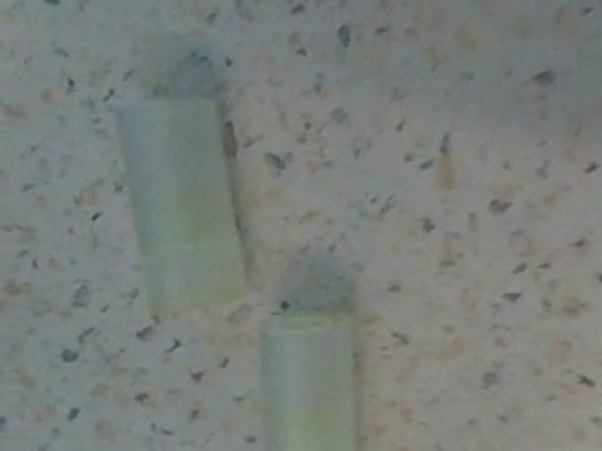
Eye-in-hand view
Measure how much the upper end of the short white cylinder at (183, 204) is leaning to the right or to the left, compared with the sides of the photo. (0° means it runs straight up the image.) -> 12° to the left
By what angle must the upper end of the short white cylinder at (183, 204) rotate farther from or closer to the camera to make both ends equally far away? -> turn it 4° closer to the camera
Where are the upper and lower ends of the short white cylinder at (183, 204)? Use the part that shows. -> (161, 99) and (205, 307)
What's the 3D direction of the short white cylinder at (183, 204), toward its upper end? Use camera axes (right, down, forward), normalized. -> [-0.19, -0.98, 0.04]
